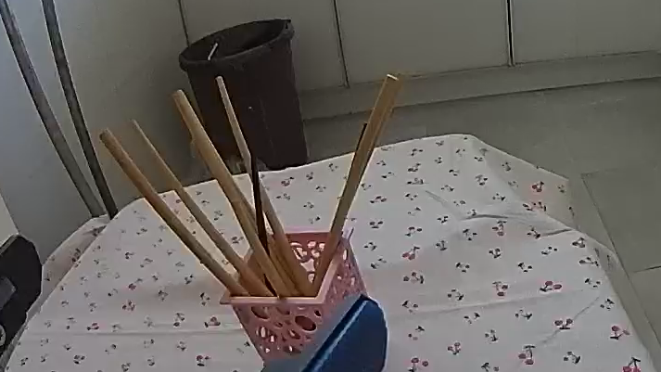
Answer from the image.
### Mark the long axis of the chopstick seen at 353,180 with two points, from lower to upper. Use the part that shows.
317,286 and 395,75

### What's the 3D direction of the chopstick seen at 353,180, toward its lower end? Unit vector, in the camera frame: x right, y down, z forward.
[-0.34, 0.89, 0.31]

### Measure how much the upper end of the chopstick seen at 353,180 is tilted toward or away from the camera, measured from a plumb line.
Away by 9 degrees

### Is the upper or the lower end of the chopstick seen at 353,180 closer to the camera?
Upper

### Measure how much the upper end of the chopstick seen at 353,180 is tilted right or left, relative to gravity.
Right by 35 degrees

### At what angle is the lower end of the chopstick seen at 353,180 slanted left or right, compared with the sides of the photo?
Left by 20 degrees

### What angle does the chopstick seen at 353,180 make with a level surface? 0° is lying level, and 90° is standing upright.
55 degrees

